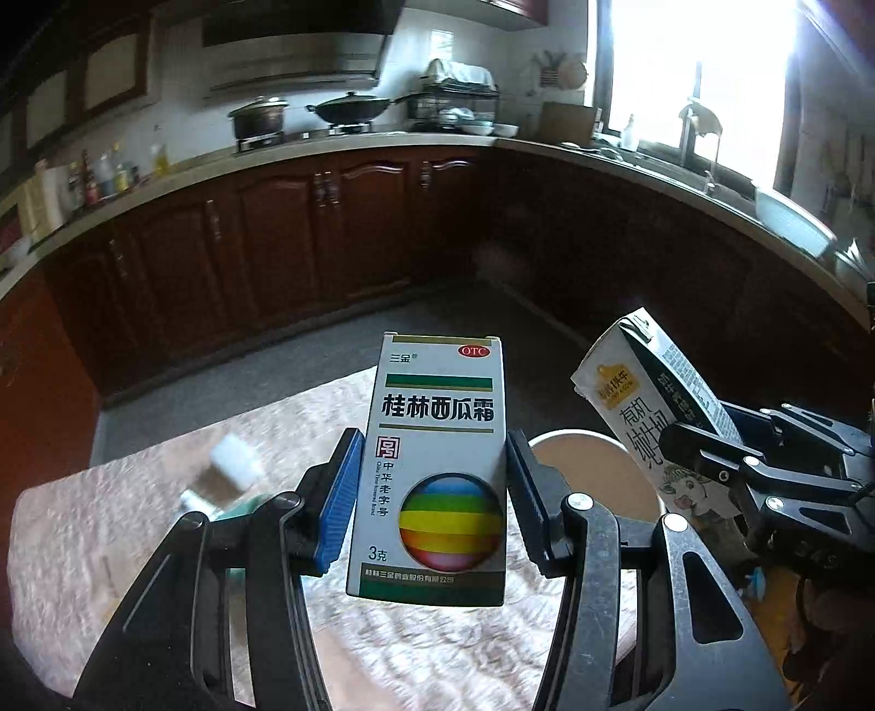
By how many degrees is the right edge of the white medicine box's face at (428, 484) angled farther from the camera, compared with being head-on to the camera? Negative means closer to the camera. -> -2
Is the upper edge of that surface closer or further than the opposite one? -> further
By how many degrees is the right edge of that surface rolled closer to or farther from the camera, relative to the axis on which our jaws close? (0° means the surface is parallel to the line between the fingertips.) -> closer by 3 degrees
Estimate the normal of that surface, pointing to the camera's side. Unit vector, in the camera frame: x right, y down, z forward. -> (-0.02, -0.54, -0.84)
